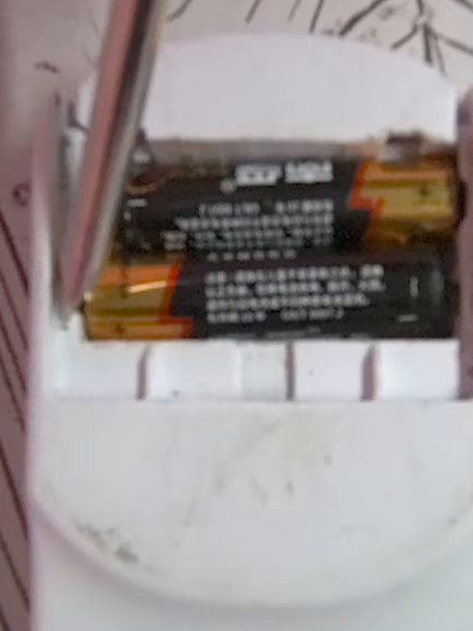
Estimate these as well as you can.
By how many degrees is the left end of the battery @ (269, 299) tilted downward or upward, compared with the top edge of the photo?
2° downward
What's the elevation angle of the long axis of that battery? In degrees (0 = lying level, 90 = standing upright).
1°
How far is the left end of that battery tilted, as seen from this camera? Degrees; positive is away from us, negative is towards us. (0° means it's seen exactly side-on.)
2
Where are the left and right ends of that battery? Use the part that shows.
(83, 306) and (455, 292)
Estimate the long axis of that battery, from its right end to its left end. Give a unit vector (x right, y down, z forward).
(-1.00, 0.04, 0.08)
